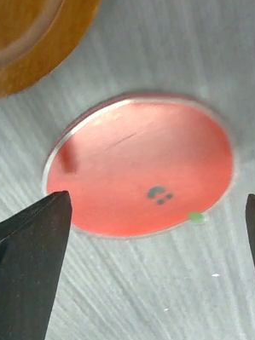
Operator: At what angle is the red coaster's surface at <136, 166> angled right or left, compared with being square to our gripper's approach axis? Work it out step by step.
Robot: Normal (right, down, forward): x=0.06, y=0.65, z=-0.76
Fingers: x=0.06, y=-0.79, z=0.61
Result: Right by 7°
